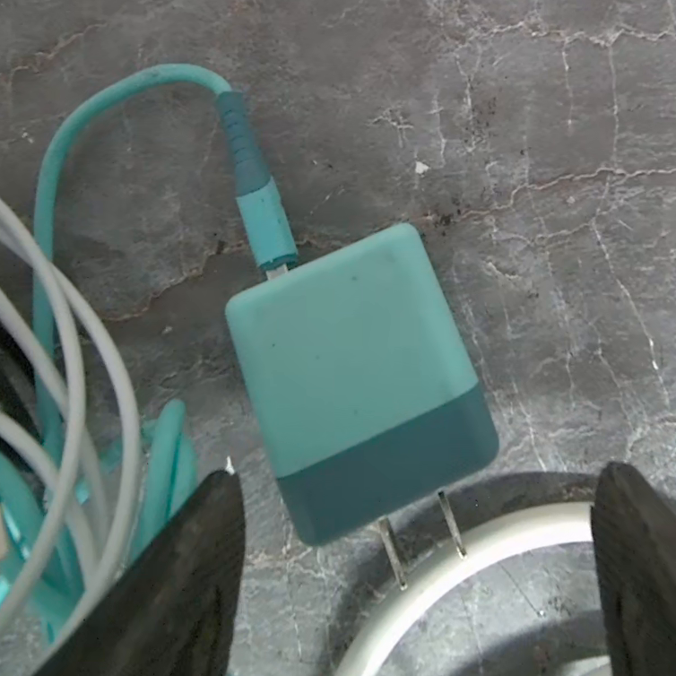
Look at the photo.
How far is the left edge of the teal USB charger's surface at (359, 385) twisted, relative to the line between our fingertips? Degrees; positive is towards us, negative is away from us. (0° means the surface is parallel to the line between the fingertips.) 3
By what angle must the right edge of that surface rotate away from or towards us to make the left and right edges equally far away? Turn it 2 degrees away from us
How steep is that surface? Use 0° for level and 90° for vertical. 2 degrees
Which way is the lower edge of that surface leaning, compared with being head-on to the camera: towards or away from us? Away from us
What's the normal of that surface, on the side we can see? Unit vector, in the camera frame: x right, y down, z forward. x=-0.06, y=0.11, z=-0.99
